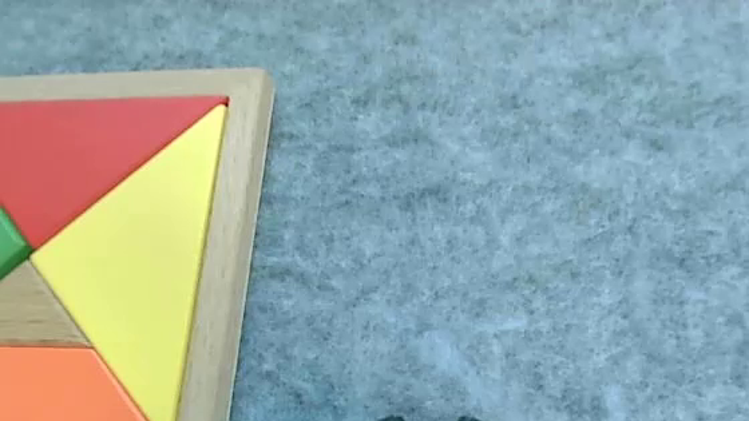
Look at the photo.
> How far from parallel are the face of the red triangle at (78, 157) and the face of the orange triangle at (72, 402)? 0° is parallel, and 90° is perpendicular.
2 deg
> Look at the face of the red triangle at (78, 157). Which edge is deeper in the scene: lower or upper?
upper
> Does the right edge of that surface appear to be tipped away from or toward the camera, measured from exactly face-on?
toward
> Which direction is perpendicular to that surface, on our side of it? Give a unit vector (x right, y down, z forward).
(-0.19, -0.46, -0.86)
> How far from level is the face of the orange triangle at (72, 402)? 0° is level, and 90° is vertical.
1 deg
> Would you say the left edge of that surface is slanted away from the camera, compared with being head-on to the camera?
yes
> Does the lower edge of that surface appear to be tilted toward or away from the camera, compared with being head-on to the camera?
toward
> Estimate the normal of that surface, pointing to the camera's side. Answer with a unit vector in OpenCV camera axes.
(-0.19, -0.44, -0.88)
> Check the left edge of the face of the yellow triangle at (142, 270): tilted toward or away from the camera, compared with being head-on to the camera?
away
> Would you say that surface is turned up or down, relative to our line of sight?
up
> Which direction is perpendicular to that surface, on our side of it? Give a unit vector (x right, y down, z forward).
(-0.18, -0.46, -0.87)
